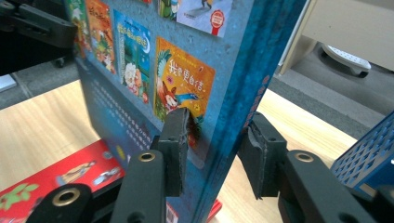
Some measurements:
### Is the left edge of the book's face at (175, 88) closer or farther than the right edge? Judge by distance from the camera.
Farther

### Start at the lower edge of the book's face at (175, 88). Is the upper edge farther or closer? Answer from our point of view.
Closer

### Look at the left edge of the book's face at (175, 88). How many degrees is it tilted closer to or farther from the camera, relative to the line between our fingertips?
46 deg farther

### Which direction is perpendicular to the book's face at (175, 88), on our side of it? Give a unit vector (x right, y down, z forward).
(-0.72, 0.31, -0.63)

